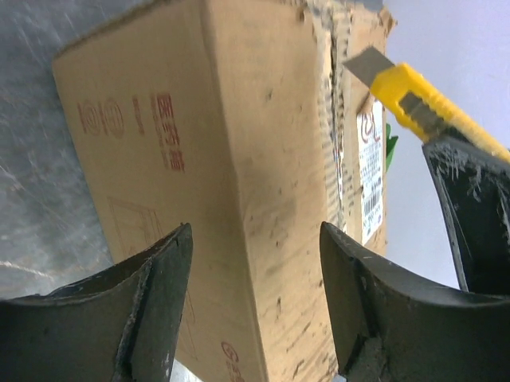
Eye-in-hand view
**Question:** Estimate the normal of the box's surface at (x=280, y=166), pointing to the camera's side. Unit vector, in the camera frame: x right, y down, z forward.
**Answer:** (0.75, 0.12, -0.65)

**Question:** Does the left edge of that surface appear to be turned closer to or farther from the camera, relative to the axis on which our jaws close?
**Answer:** Closer.

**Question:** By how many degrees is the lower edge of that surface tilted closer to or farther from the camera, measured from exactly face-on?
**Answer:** Farther by 7°.

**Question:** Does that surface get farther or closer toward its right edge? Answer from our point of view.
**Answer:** Farther.

